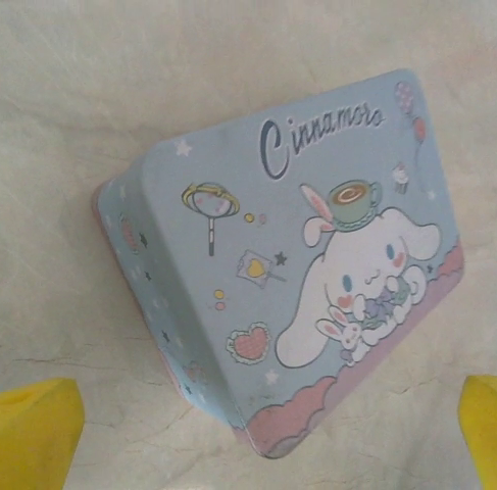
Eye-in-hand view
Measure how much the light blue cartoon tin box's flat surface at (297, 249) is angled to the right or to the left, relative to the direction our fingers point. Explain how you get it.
Normal (right, down, forward): [0.54, -0.03, -0.84]
Fingers: [0.04, -0.44, 0.90]
Result: to the right by 39 degrees
